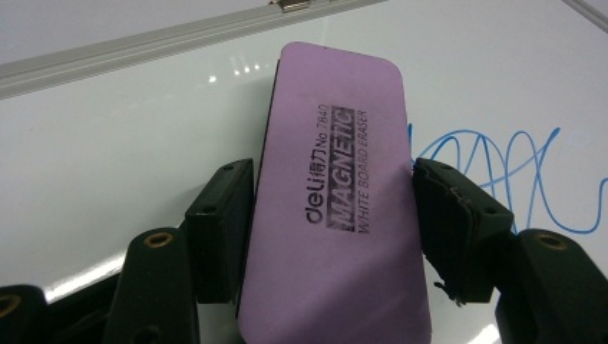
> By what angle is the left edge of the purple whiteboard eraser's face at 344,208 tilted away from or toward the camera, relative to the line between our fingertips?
toward the camera by 8°
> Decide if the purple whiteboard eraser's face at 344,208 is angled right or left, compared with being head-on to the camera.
right
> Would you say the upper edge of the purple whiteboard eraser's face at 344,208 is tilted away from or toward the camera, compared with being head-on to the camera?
away from the camera
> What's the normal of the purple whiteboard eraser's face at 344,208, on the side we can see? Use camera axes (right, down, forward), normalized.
[0.14, -0.46, -0.88]
